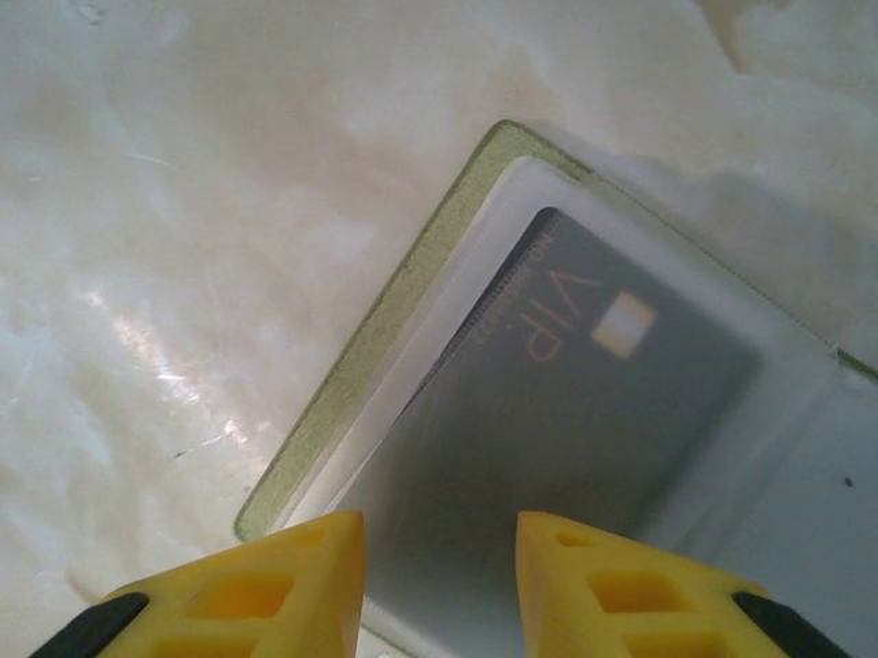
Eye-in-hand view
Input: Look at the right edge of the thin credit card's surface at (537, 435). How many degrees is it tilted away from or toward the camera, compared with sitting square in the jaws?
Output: 2° toward the camera.
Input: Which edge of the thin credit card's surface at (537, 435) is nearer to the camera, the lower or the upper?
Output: The upper edge.
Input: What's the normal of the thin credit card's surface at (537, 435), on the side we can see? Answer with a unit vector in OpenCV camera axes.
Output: [-0.03, 0.09, -1.00]
